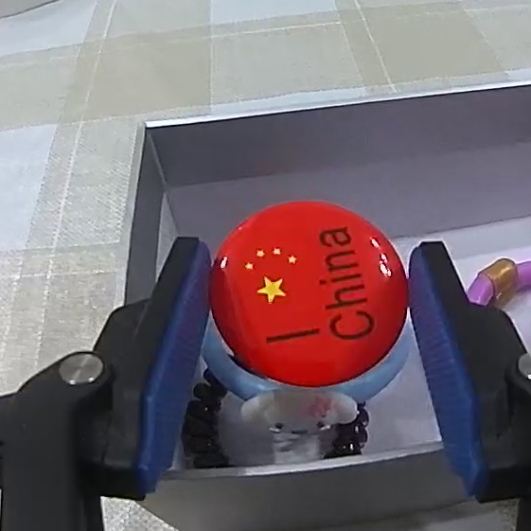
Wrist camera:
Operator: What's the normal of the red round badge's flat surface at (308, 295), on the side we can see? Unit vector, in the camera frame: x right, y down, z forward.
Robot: (-0.07, -0.39, -0.92)
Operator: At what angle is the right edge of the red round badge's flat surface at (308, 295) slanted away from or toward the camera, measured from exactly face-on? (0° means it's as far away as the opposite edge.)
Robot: toward the camera by 1°
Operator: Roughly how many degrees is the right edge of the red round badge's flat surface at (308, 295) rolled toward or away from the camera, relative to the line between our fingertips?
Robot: toward the camera by 2°
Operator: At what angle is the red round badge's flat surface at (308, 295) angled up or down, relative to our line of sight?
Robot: up by 20°
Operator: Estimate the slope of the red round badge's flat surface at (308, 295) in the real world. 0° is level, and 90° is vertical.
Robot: 13°
